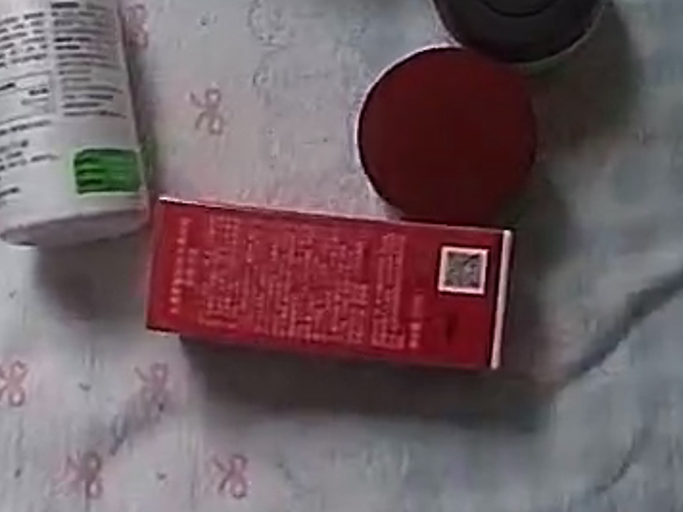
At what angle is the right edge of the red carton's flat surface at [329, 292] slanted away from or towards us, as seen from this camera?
7° towards us
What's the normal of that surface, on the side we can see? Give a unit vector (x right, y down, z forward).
[-0.11, -0.02, -0.99]
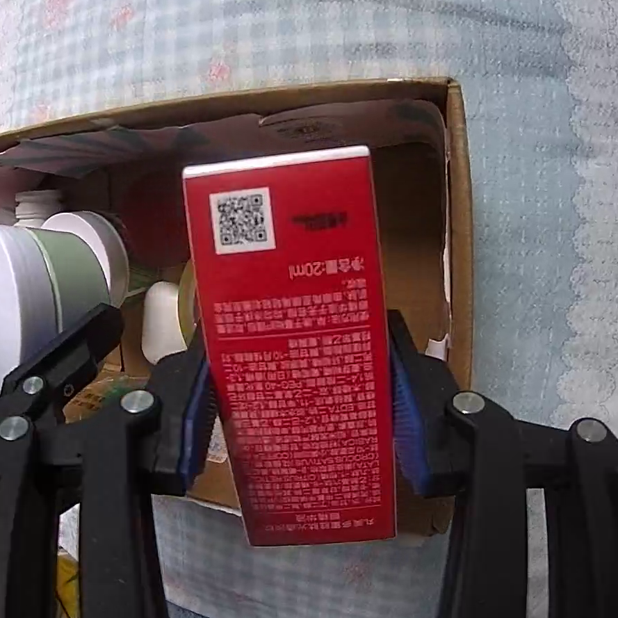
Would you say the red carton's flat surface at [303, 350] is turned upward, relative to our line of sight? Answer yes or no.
no
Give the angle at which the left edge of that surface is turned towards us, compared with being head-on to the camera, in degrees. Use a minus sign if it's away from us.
-1
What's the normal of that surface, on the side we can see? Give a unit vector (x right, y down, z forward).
[-0.01, 0.27, -0.96]
